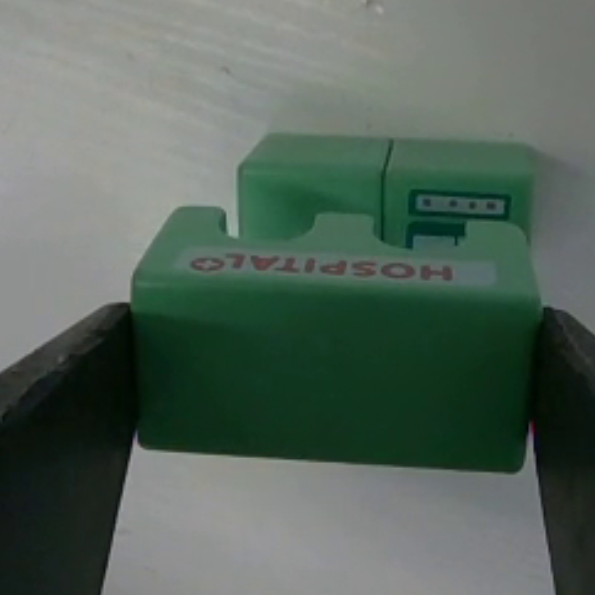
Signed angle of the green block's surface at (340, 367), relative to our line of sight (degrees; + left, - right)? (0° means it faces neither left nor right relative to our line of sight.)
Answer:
5
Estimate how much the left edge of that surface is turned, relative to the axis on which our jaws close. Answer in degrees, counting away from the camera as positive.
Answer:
2
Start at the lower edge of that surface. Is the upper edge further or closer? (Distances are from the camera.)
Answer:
closer
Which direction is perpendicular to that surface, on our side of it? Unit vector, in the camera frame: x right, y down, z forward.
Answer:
(-0.12, 0.35, -0.93)
